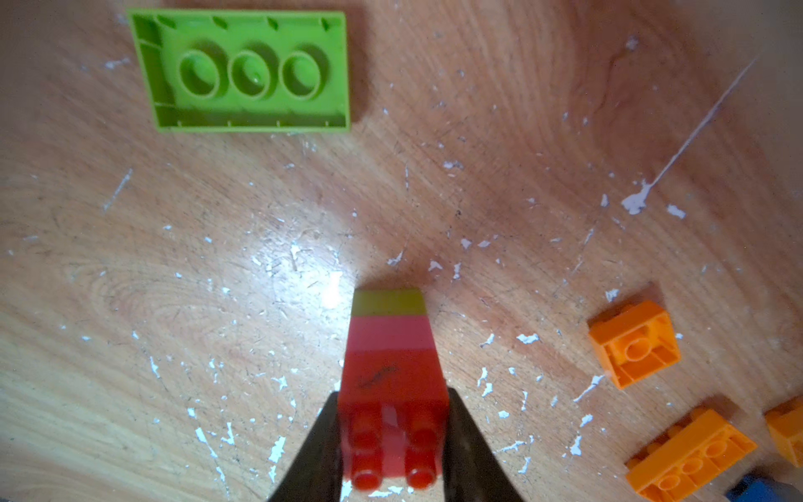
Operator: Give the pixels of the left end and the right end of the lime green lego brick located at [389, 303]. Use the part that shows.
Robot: [351, 305] and [426, 301]
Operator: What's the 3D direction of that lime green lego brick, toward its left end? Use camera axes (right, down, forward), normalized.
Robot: [-1.00, 0.03, -0.08]
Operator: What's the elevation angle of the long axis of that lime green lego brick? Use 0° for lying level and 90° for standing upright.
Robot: 1°.
